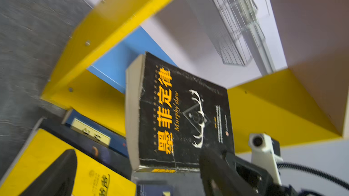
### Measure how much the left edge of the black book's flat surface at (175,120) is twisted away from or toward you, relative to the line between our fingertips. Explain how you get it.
Normal (right, down, forward): x=0.71, y=-0.23, z=-0.66
Line between the fingertips: x=0.97, y=-0.02, z=0.25
Result: toward me by 32 deg

